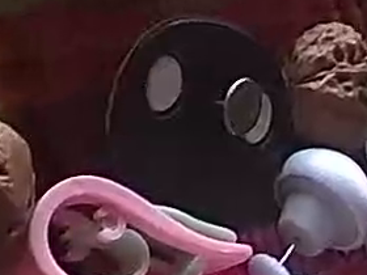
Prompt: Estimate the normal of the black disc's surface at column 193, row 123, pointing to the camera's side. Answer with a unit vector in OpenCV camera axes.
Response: [0.59, 0.07, -0.80]

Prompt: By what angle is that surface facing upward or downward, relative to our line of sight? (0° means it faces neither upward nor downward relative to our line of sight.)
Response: 4 degrees down.

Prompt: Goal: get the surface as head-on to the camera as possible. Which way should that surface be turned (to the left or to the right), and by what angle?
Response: Turn it 37 degrees left.

